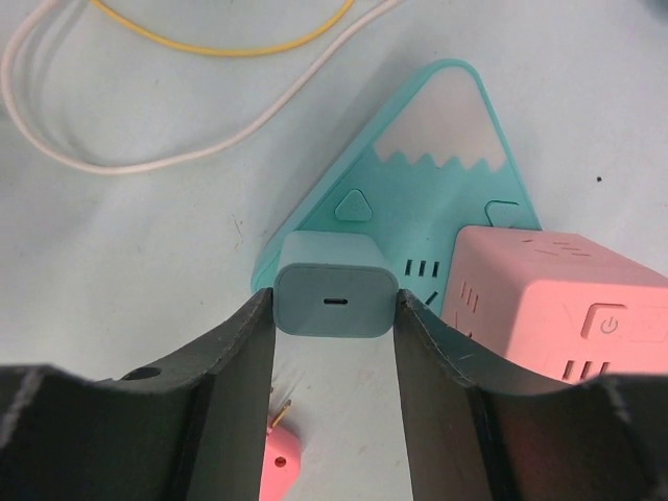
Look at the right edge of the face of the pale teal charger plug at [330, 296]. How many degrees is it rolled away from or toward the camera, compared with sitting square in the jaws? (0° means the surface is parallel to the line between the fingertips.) 3° away
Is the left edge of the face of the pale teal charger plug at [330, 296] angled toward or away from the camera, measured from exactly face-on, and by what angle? 2° toward
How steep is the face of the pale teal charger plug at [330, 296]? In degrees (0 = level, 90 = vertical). 9°
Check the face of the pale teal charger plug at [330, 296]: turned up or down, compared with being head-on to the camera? down
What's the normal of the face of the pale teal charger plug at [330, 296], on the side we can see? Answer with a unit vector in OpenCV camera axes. x=0.04, y=0.25, z=-0.97
